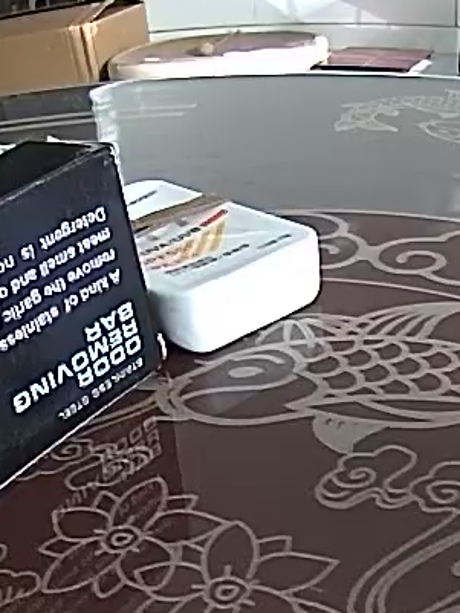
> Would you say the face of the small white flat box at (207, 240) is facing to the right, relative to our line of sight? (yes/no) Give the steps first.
Normal (right, down, forward): [-0.13, -0.86, -0.49]
Result: no
